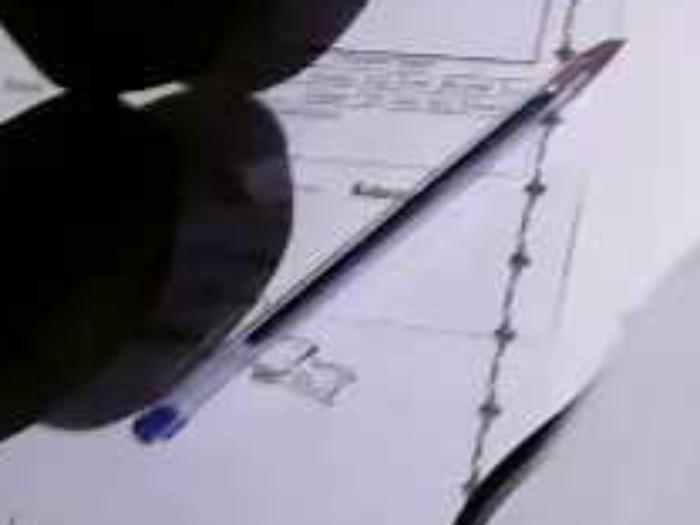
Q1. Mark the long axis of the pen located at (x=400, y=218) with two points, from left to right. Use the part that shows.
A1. (x=137, y=437) and (x=619, y=40)

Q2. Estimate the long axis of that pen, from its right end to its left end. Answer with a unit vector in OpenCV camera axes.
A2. (-0.64, 0.57, 0.52)

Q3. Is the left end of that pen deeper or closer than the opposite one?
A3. deeper

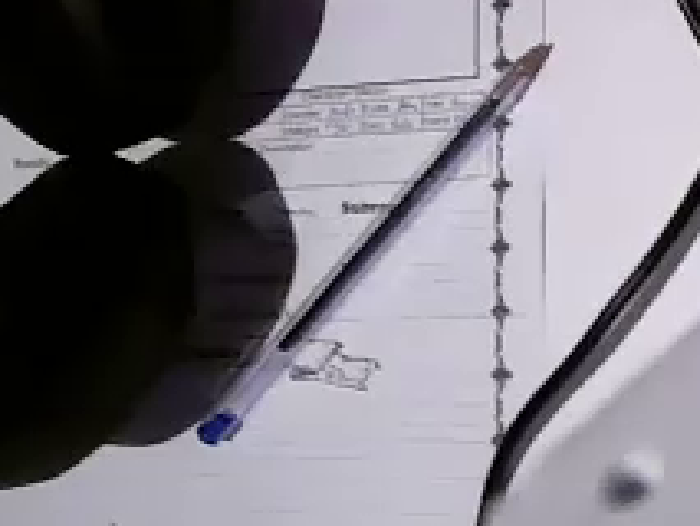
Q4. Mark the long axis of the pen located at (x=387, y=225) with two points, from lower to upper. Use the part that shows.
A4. (x=201, y=439) and (x=547, y=42)

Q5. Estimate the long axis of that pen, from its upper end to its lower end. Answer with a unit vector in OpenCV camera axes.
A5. (-0.53, 0.69, 0.50)

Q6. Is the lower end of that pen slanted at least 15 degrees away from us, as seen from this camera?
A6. yes

